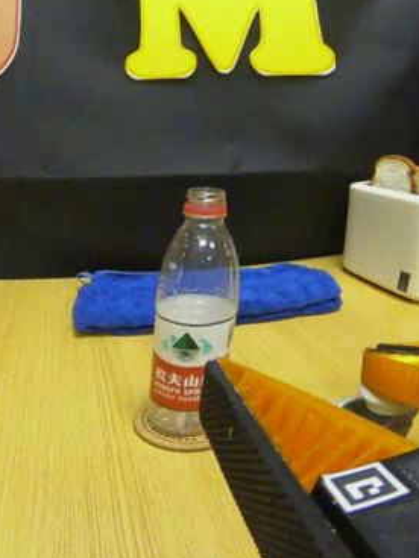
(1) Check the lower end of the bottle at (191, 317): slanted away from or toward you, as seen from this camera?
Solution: away
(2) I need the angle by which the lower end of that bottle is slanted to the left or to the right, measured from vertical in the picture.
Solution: 11 degrees left
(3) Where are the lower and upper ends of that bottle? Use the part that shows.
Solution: (161, 446) and (213, 187)
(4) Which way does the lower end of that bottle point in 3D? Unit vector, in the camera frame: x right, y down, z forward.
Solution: [-0.14, 0.96, 0.25]
